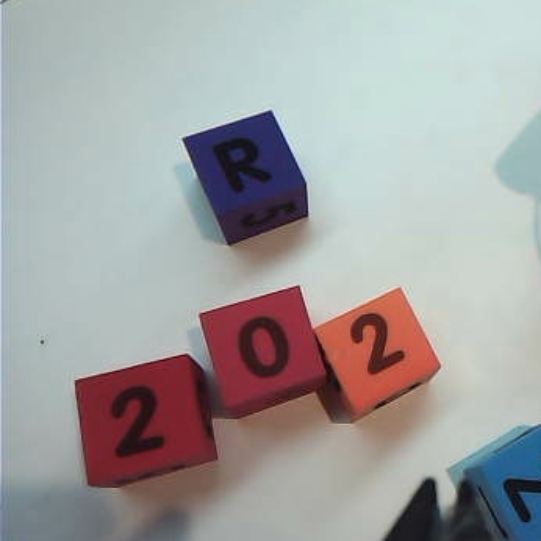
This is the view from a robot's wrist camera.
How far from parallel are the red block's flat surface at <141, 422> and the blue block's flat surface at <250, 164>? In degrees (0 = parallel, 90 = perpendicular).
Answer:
1 degree.
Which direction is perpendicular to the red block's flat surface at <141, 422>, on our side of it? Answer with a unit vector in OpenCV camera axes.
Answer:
x=-0.06, y=-0.30, z=-0.95
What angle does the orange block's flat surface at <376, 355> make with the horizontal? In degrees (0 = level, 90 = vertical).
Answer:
0 degrees.
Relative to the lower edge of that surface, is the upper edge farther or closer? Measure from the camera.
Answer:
Farther.
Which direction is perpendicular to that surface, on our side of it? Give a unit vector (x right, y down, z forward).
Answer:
x=-0.07, y=-0.28, z=-0.96
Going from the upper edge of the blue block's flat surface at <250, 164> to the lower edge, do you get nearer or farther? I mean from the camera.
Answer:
Nearer.
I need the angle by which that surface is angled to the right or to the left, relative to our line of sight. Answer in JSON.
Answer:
{"direction": "left", "degrees": 6}
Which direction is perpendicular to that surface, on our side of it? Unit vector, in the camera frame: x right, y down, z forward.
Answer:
x=-0.07, y=-0.28, z=-0.96
